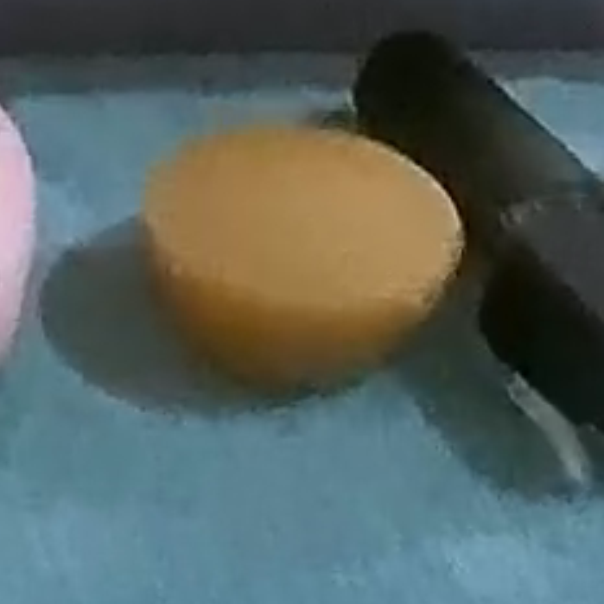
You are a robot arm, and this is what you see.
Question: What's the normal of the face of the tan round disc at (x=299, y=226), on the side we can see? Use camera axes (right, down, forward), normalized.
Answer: x=0.14, y=-0.74, z=-0.66

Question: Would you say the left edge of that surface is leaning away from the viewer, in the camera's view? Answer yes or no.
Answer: No

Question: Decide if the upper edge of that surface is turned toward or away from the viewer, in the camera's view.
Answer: Away

